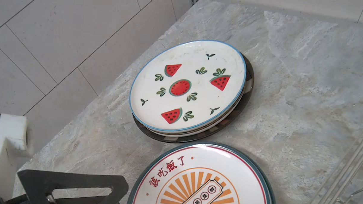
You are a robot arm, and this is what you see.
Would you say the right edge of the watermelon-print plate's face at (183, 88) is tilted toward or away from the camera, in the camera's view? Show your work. Normal (right, down, forward): [-0.25, -0.72, -0.65]
Result: Toward.
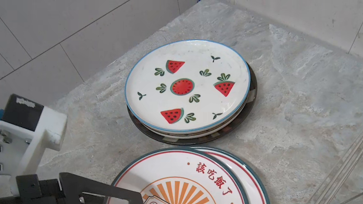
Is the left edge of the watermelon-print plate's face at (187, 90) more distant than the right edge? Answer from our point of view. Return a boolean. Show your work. Normal (right, down, forward): [-0.16, -0.75, -0.64]
Result: True
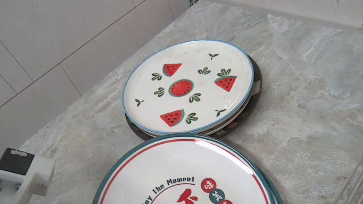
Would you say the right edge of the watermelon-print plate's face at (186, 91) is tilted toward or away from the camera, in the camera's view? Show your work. Normal (right, down, forward): [-0.22, -0.74, -0.64]
Result: Toward.
